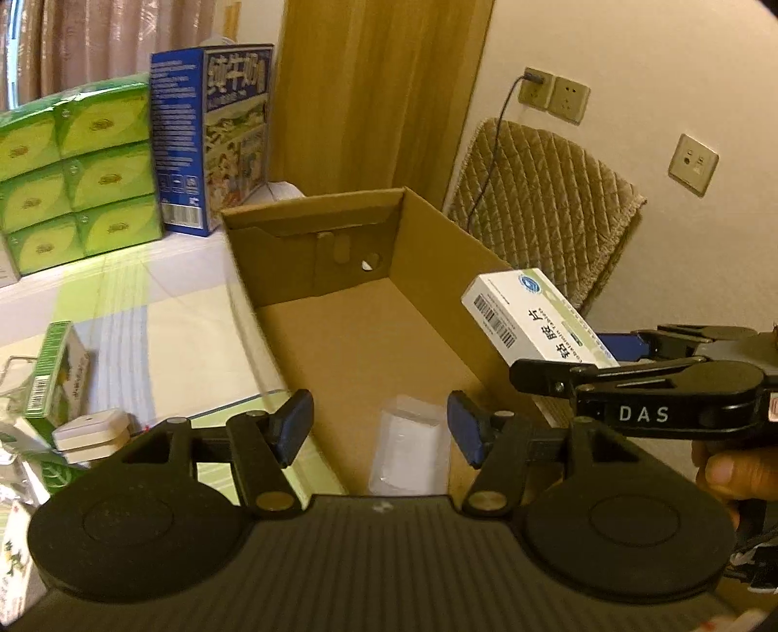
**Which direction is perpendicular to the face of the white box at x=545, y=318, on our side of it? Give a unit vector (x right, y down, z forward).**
(0.30, -0.64, -0.70)

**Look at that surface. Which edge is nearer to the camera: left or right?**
Left

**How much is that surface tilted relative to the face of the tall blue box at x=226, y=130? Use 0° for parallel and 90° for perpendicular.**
81°

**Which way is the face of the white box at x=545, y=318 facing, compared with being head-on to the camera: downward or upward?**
Up

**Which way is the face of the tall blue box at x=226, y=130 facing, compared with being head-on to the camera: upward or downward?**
Down

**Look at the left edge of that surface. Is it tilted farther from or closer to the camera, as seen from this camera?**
Closer

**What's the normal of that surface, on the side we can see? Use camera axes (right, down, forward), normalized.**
(0.98, 0.21, 0.02)

